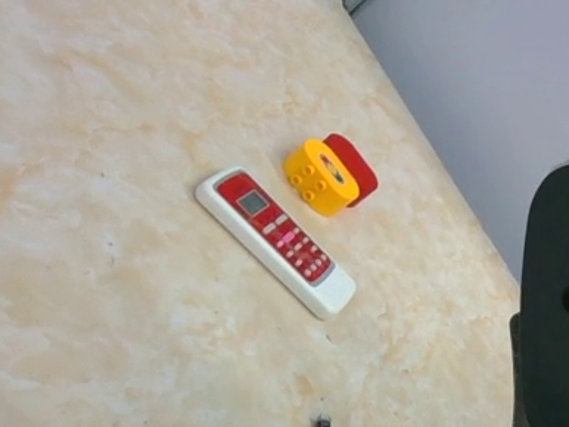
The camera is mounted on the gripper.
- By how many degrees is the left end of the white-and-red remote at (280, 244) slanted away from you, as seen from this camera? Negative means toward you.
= 0
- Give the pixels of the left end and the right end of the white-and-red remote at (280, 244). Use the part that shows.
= (210, 176) and (344, 306)
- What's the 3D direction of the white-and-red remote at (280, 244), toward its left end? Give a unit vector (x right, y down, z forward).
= [-0.68, -0.74, 0.04]
